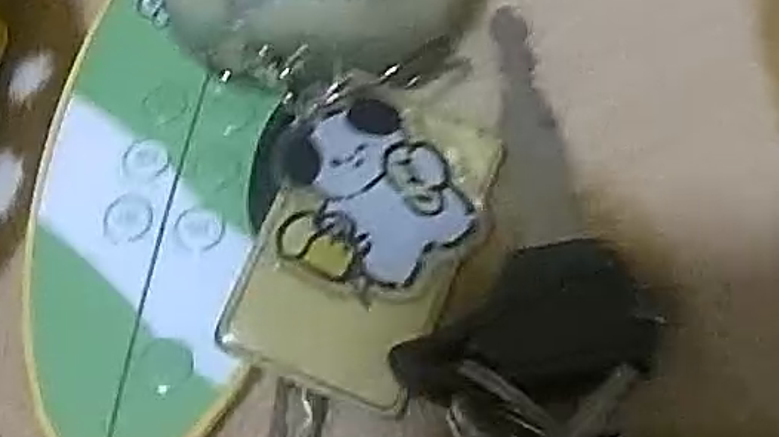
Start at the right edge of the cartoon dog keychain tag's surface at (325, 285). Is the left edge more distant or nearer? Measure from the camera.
more distant
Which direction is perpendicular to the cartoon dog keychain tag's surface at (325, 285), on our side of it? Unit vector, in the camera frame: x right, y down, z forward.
(-0.14, -0.17, -0.98)
